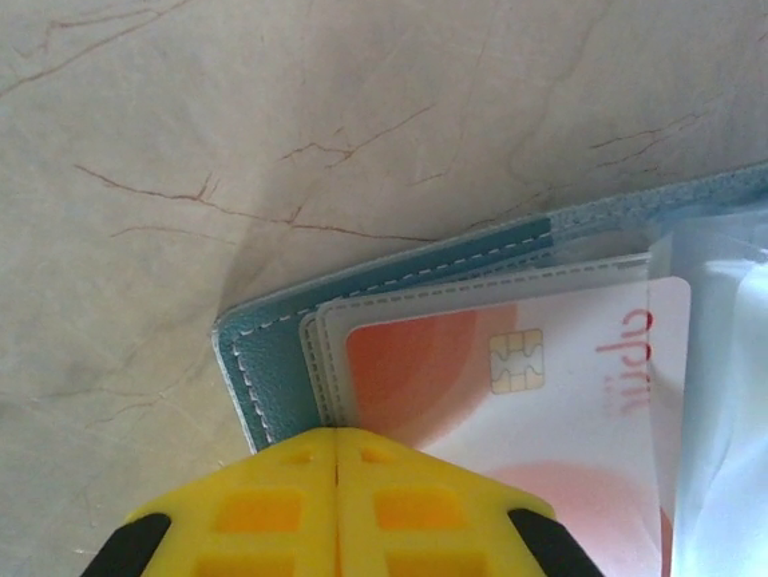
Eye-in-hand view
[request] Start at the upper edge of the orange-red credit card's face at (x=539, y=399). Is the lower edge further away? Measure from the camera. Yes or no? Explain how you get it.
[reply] Normal (right, down, forward): x=0.19, y=0.35, z=-0.92
Result: yes
